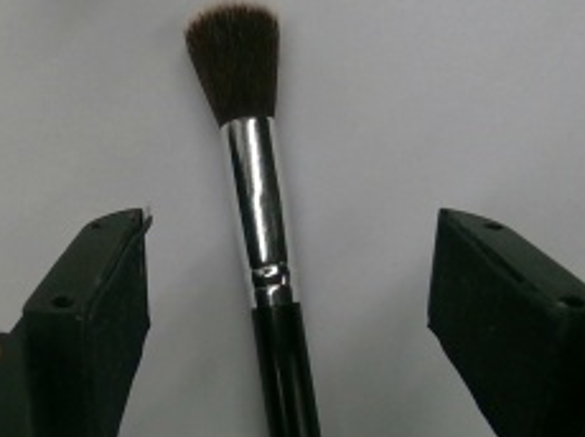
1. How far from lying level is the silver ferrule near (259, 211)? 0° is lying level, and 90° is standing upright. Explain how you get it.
Ends: upper (243, 118); lower (275, 305)
Axis, lower to upper (right, down, forward): x=-0.17, y=-0.97, z=0.15
Up: x=0.02, y=-0.16, z=-0.99
Result: 0°
